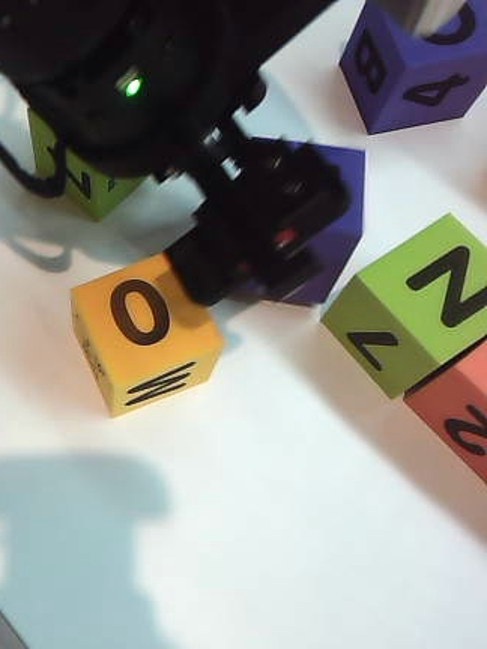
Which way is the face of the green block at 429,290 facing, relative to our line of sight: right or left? right
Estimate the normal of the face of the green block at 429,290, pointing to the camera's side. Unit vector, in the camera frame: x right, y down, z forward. (0.18, -0.36, -0.91)
